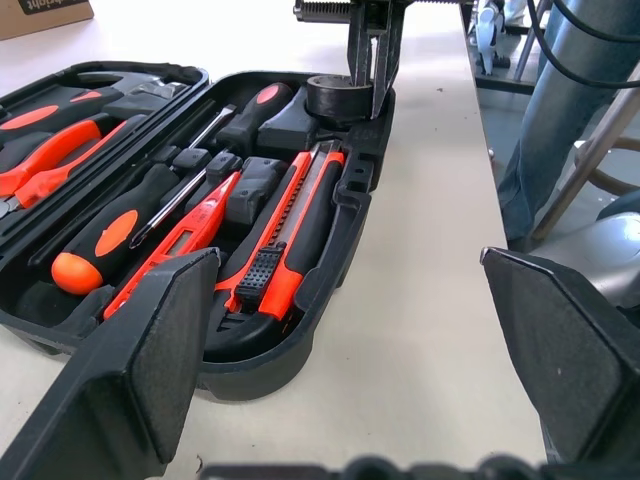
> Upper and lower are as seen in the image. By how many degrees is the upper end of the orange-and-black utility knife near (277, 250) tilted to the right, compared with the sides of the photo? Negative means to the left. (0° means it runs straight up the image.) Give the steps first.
Ends: upper (332, 139); lower (220, 366)
Result: 26
